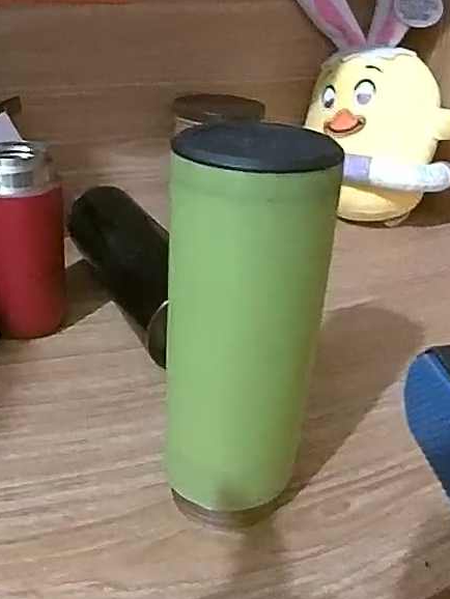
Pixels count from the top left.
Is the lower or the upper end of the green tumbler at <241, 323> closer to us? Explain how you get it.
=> Ends: upper <253, 121>; lower <220, 523>
Axis, lower to upper (right, down, forward): x=0.05, y=-0.87, z=-0.49
Result: The upper end.
